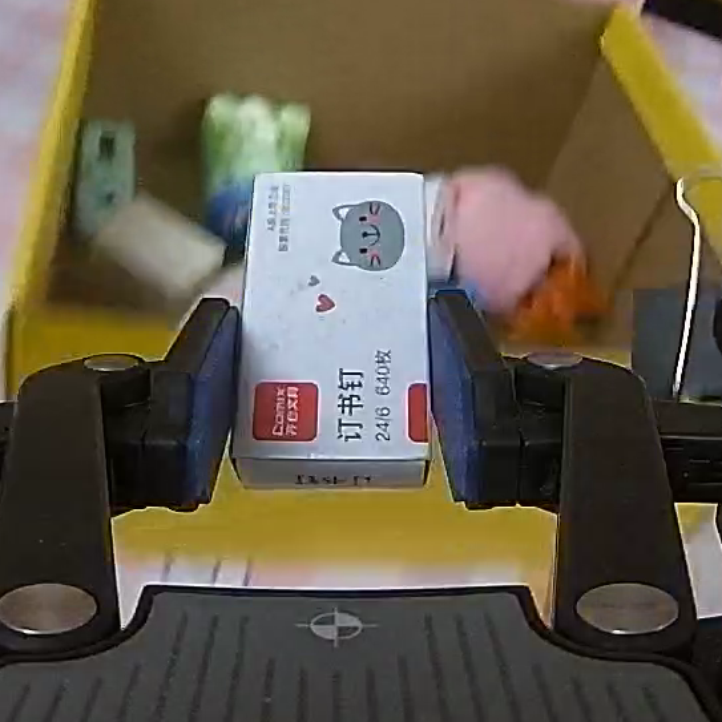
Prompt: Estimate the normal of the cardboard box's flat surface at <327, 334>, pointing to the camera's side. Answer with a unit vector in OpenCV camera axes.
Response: [0.01, -0.47, -0.88]

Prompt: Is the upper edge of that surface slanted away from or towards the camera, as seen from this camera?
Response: away from the camera

